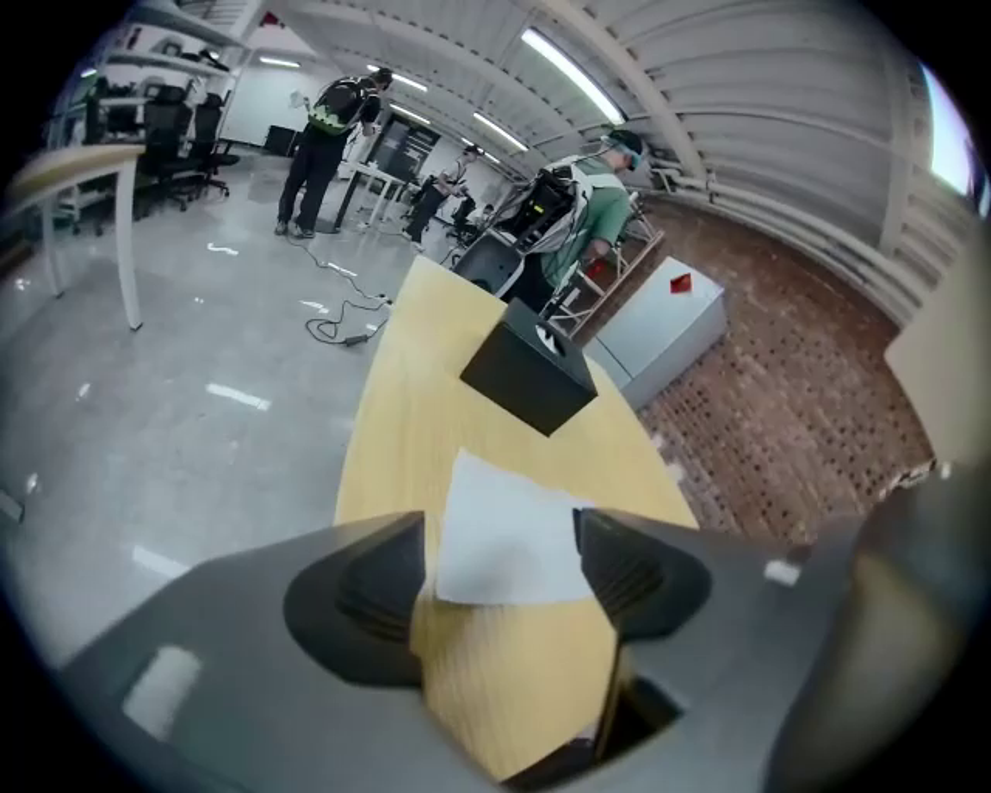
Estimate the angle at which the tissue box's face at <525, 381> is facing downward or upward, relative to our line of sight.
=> 30° downward
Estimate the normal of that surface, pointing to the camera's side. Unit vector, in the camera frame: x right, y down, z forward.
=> (-0.18, 0.55, -0.81)
